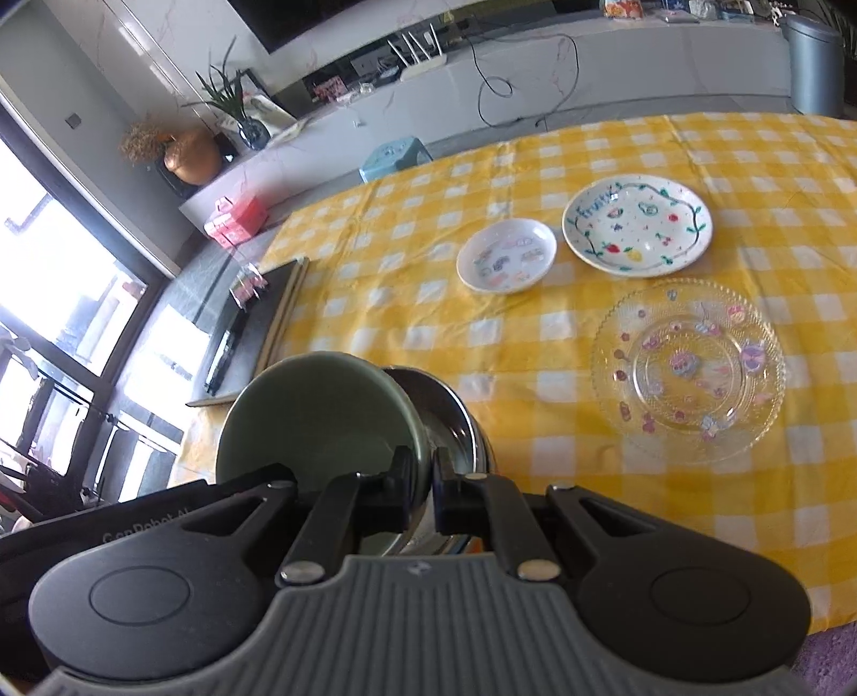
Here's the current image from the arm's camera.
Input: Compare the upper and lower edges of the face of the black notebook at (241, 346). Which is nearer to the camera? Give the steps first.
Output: Normal (right, down, forward): (-0.40, -0.55, -0.74)
Result: Lower.
